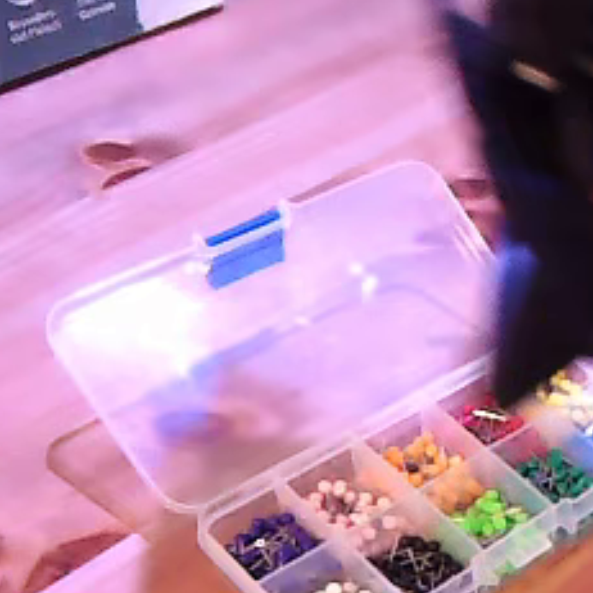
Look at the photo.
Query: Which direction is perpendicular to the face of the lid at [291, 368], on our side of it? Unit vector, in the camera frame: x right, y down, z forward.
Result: x=-0.12, y=-0.78, z=-0.62
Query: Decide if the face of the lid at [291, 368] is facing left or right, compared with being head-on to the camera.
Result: Left
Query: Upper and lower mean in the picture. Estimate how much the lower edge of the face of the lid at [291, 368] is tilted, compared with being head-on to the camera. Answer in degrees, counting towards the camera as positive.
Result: 48
